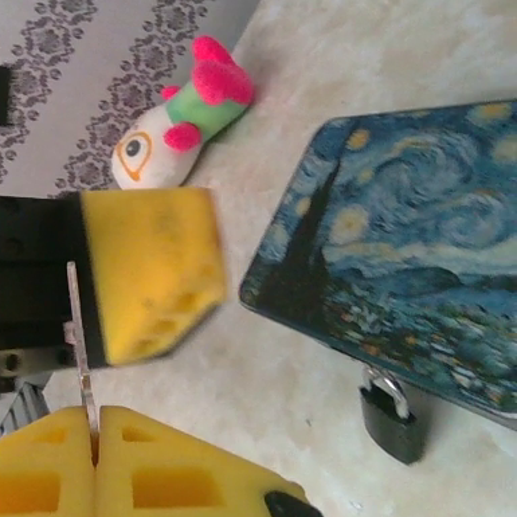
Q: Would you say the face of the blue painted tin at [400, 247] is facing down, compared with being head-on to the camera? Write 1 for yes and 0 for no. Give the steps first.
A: Normal (right, down, forward): x=-0.69, y=-0.41, z=-0.59
Result: 0
